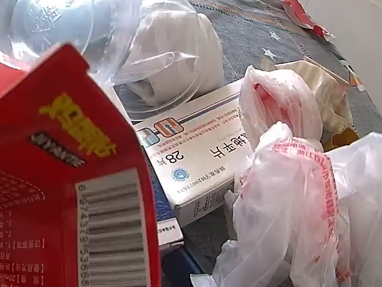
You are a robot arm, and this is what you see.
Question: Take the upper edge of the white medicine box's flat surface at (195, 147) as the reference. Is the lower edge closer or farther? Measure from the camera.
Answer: closer

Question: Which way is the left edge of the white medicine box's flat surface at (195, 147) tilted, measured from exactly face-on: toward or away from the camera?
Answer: toward

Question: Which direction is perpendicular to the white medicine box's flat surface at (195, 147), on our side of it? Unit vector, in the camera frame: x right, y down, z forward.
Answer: x=0.14, y=-0.73, z=-0.66

